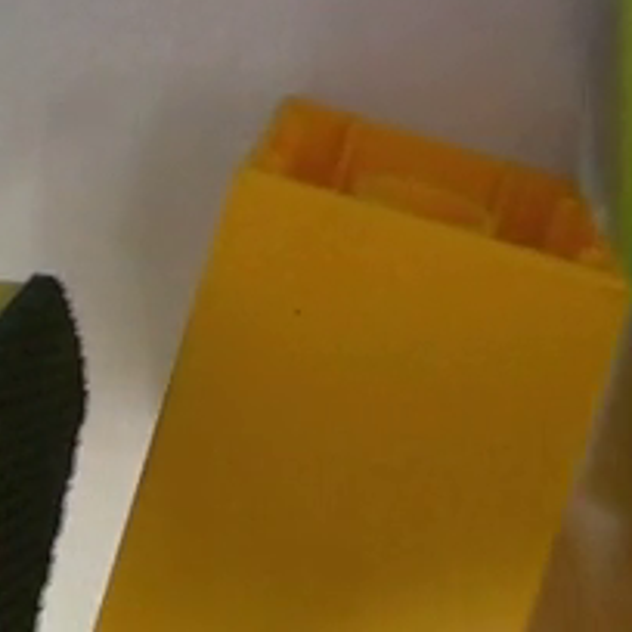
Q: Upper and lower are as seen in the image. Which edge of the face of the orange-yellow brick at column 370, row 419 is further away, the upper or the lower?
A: The lower edge.
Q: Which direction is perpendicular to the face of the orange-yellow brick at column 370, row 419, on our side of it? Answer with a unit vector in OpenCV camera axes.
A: [-0.07, 0.33, -0.94]
